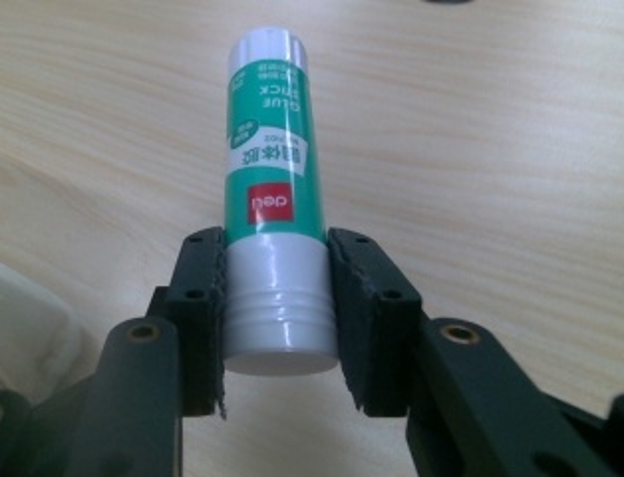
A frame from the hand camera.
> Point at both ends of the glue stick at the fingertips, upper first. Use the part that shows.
column 262, row 28 and column 287, row 373
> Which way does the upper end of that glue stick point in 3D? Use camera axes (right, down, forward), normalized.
(-0.09, -0.95, 0.29)
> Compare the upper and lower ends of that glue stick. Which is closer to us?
The lower end.
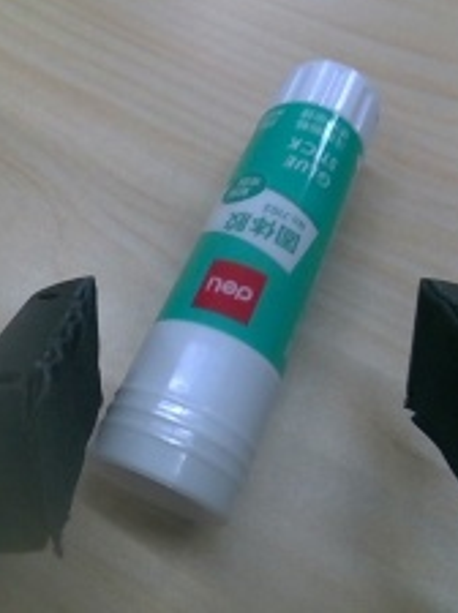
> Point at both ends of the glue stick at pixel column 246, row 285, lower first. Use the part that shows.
column 154, row 502 and column 339, row 63
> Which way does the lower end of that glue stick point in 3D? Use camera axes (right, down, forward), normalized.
(-0.36, 0.83, -0.42)
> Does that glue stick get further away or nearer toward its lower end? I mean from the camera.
Nearer.
